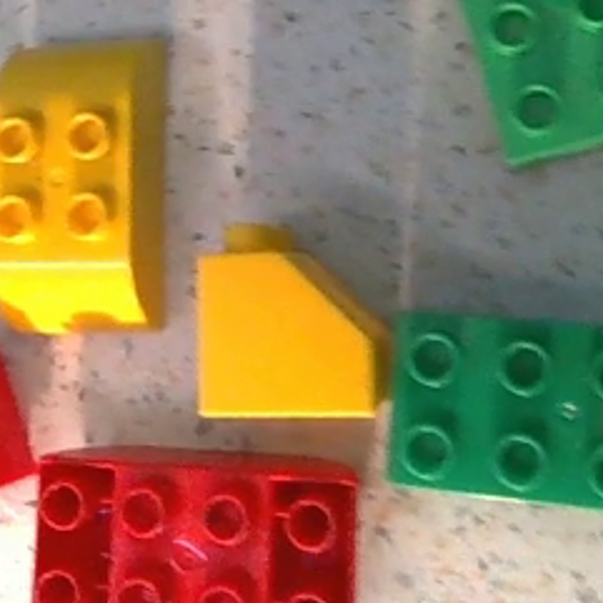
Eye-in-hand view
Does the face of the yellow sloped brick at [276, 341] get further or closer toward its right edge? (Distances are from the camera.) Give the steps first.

Normal (right, down, forward): x=-0.22, y=0.03, z=-0.98
Result: closer

